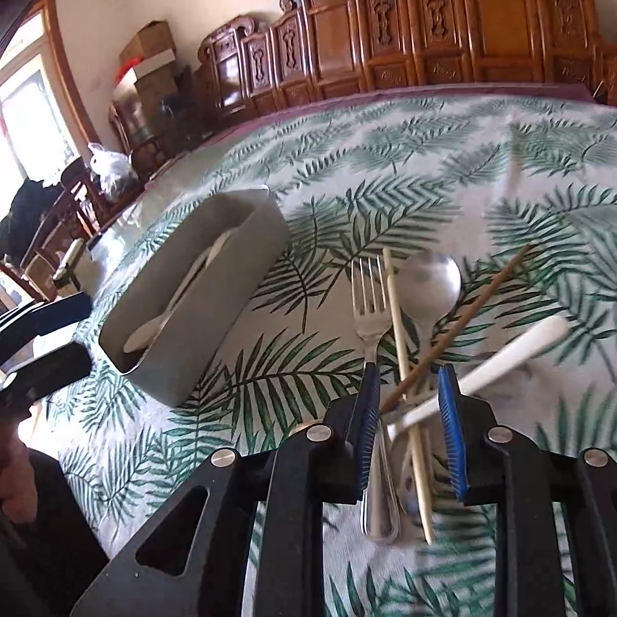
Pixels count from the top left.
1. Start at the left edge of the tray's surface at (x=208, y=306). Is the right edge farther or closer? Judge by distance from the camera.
Farther.
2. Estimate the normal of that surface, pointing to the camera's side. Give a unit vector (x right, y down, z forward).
(0.79, 0.18, -0.59)
